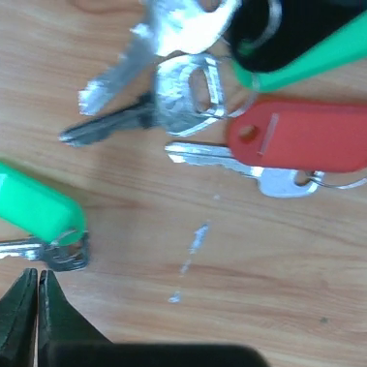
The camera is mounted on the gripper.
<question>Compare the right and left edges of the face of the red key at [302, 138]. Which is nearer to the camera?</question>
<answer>left</answer>
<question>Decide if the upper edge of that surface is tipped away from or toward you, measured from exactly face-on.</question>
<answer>toward</answer>
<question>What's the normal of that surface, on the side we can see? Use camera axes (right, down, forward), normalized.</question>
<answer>(0.13, 0.45, -0.88)</answer>
